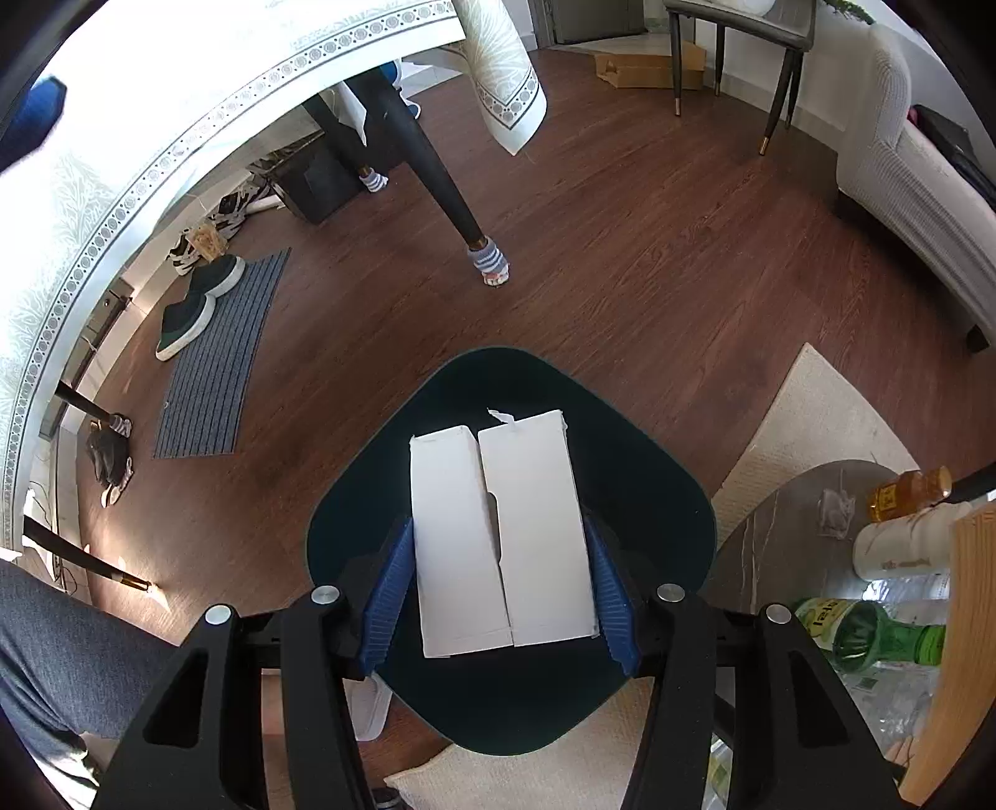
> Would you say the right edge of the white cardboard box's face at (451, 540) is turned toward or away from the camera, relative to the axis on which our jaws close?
Toward.
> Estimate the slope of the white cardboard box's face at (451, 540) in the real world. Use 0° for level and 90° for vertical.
11 degrees.
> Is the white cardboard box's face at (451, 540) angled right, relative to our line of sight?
Nope.
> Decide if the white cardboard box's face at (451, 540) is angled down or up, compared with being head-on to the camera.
Up.
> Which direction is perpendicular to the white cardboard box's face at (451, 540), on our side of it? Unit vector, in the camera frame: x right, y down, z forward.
[-0.23, -0.55, -0.80]
